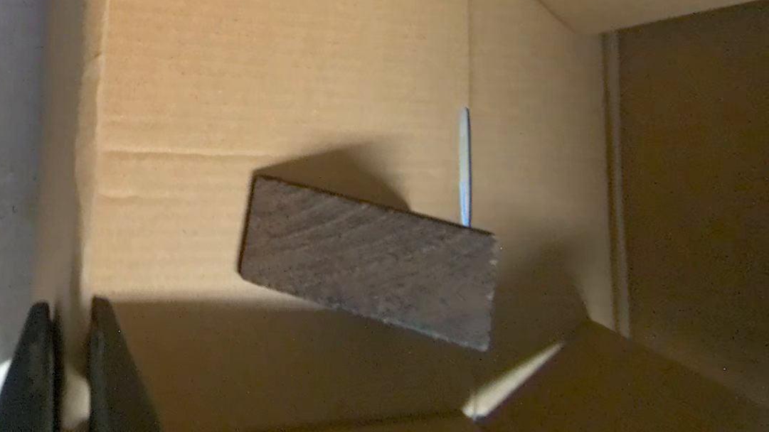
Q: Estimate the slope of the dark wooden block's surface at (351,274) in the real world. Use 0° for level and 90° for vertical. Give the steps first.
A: Normal (right, down, forward): x=0.46, y=0.14, z=-0.88
Up: x=0.89, y=0.24, z=-0.39
Result: 38 deg.
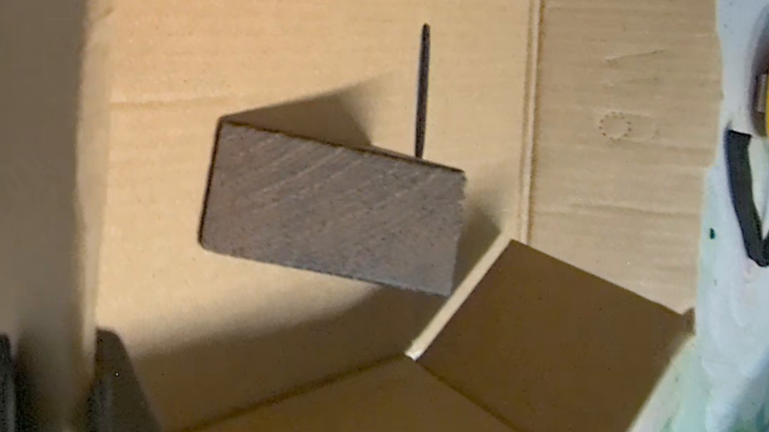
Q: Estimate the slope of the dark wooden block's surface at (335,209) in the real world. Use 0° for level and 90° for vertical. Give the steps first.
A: Normal (right, down, forward): x=0.61, y=0.15, z=-0.78
Up: x=0.80, y=0.28, z=-0.53
Result: 20 deg.
